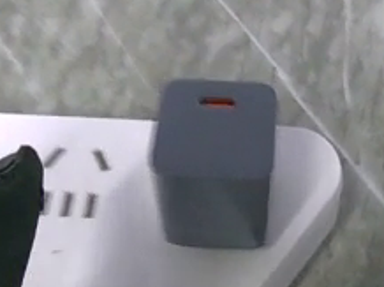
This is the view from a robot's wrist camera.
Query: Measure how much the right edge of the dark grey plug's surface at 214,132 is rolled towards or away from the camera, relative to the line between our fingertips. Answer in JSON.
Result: {"direction": "away", "degrees": 2}
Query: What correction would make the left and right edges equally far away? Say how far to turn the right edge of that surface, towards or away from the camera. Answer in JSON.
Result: {"turn": "away", "degrees": 2}
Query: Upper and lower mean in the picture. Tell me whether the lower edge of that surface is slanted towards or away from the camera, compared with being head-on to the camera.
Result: towards
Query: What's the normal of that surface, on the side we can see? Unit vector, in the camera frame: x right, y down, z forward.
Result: [-0.06, -0.55, -0.83]
